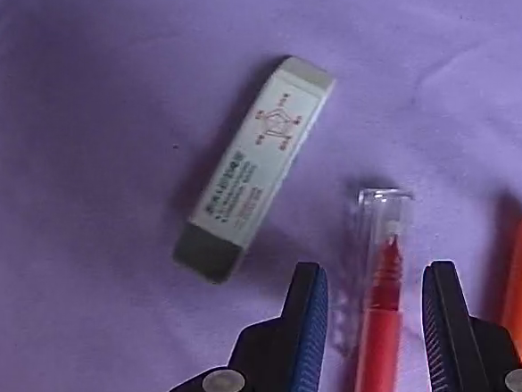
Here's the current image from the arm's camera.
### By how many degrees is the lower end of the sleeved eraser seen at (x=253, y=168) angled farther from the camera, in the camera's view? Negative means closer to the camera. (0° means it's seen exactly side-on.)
-12

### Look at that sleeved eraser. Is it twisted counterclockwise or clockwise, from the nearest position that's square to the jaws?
CW

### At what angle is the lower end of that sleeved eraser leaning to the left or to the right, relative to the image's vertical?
29 degrees left

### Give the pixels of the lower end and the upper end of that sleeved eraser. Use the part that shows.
(x=197, y=274) and (x=312, y=63)

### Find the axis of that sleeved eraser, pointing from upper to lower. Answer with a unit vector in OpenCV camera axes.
x=-0.47, y=0.87, z=-0.17

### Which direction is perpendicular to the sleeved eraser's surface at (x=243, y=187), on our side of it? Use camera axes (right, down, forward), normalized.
x=-0.04, y=-0.21, z=-0.98

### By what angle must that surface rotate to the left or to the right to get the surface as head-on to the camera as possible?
turn it 4 degrees right

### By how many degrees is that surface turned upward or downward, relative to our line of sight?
13 degrees up

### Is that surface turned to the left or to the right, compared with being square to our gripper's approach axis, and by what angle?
11 degrees right

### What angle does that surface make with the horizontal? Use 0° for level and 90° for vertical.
2 degrees

